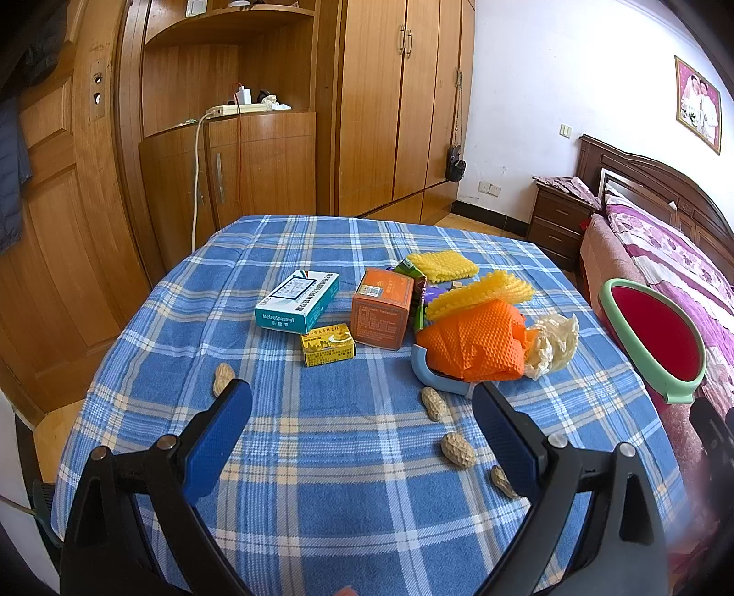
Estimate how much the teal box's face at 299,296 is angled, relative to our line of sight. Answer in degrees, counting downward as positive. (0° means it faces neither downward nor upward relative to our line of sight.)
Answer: -64
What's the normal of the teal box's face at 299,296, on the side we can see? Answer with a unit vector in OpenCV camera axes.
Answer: x=0.02, y=-0.89, z=-0.45
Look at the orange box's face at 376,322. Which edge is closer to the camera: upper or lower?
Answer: The upper edge
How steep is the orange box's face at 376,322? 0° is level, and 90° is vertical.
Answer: 90 deg
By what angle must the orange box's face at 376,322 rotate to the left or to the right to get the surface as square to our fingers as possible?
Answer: Turn it to the right by 14 deg
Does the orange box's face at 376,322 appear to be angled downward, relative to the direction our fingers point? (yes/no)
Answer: Yes
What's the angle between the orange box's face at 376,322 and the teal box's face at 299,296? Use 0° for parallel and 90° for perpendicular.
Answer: 81 deg
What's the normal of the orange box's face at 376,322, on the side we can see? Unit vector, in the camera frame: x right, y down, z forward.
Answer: x=-0.21, y=0.57, z=-0.80
